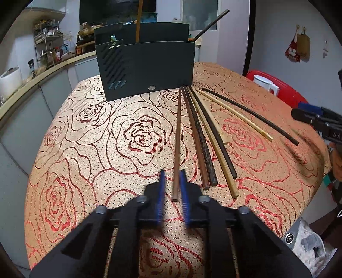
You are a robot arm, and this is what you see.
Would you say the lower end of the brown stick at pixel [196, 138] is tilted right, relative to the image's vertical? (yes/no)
yes
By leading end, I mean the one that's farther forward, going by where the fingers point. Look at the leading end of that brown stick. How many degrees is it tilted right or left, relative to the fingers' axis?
2 degrees left
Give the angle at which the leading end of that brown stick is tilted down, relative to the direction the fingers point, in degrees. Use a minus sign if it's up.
-30
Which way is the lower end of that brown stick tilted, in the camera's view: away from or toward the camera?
toward the camera
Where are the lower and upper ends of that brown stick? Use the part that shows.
[206, 190] and [182, 88]
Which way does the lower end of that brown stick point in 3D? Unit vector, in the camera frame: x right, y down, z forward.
(0.03, 0.69, -0.72)
